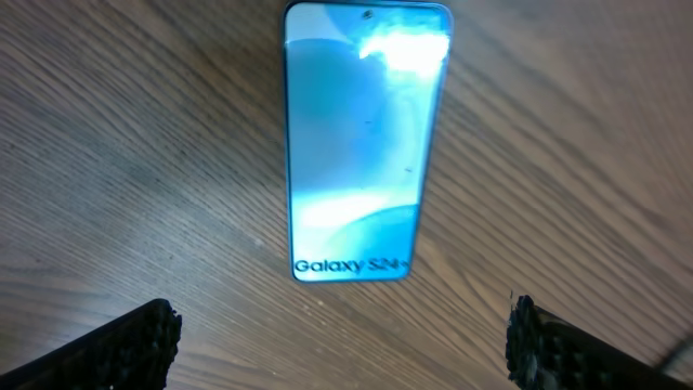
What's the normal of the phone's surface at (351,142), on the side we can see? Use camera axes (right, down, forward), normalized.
[0.09, 0.45, -0.89]
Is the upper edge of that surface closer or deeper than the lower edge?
closer
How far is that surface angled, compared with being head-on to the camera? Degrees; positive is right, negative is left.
6
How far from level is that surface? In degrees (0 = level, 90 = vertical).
1°
